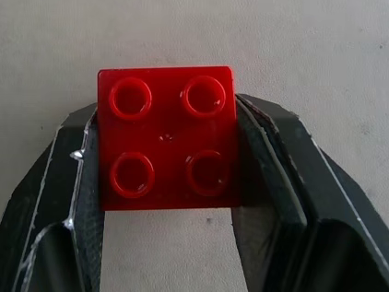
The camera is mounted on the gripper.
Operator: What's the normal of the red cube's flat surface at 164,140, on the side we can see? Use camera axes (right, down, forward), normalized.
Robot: [0.10, 0.02, -0.99]
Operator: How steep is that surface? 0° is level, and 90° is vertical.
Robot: 6 degrees
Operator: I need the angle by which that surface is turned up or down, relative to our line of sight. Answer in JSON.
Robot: {"direction": "none", "degrees": 0}
